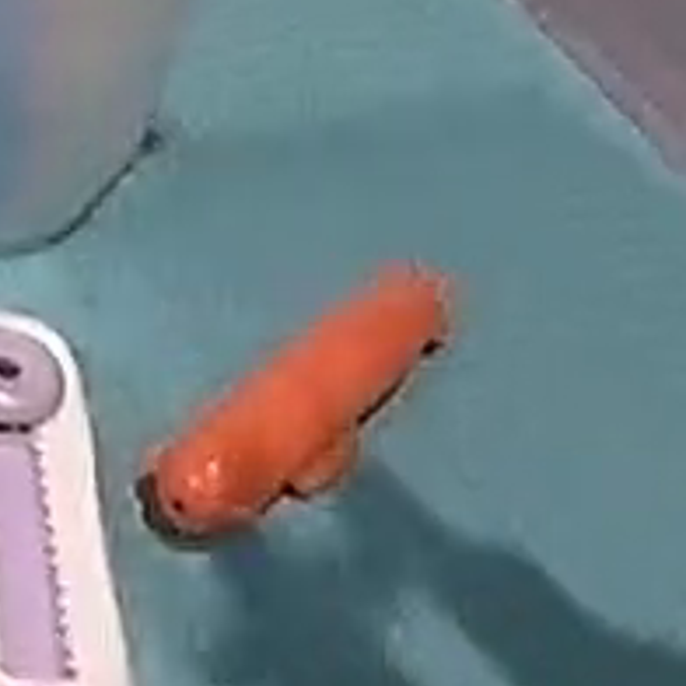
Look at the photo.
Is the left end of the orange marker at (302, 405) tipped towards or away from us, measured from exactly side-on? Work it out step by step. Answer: Ends: left (159, 528); right (442, 280)
Axis, right to left (right, down, forward): [-0.50, 0.43, -0.75]
Result: Towards.
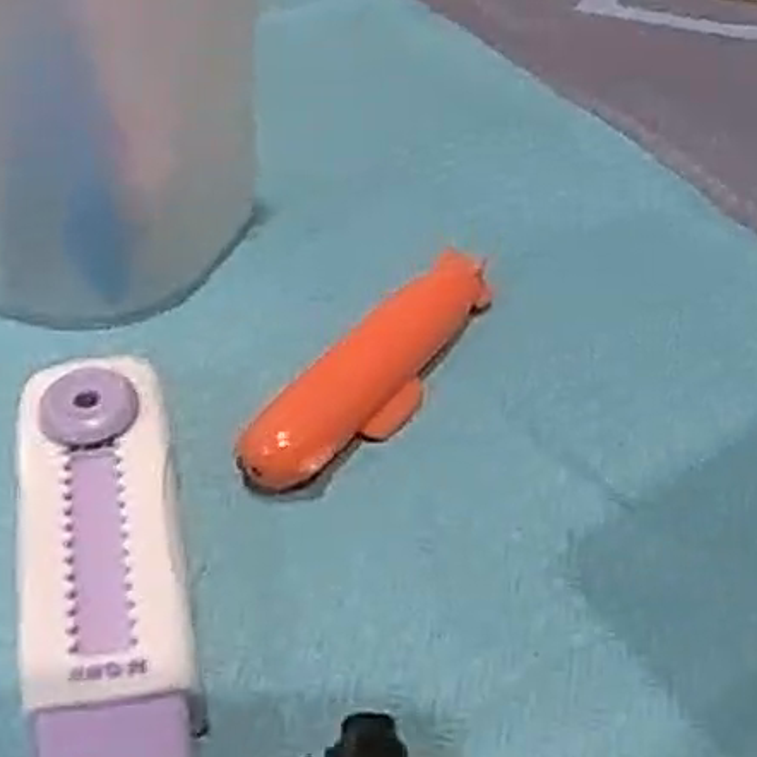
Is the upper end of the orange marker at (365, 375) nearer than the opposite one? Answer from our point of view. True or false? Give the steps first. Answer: Ends: upper (479, 263); lower (254, 489)
Axis, lower to upper (right, down, forward): [0.54, -0.56, 0.63]
Result: False.
